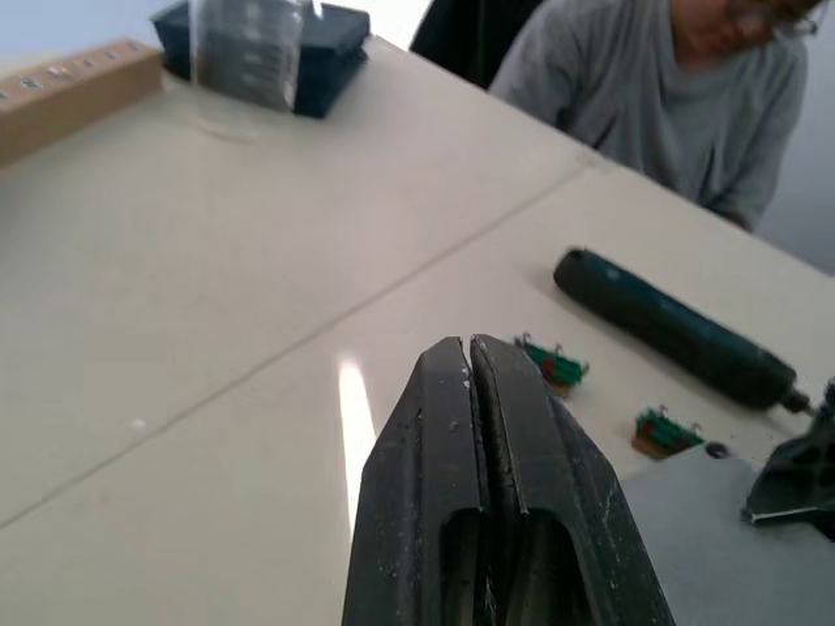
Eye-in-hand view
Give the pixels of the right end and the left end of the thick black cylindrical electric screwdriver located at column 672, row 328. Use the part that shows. column 807, row 411 and column 560, row 260
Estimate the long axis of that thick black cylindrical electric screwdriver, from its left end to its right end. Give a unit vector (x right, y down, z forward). [0.78, 0.55, -0.29]
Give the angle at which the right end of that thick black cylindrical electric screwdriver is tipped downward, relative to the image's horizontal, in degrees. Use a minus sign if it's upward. 31
